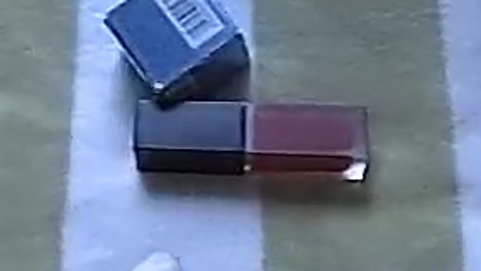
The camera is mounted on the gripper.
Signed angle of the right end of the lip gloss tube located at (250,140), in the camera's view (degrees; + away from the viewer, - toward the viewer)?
0
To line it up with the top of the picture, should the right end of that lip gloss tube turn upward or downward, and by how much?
turn it upward by 1°
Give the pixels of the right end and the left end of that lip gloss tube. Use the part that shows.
(368,141) and (133,138)
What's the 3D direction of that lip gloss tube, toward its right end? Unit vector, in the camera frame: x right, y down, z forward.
x=1.00, y=0.01, z=-0.01
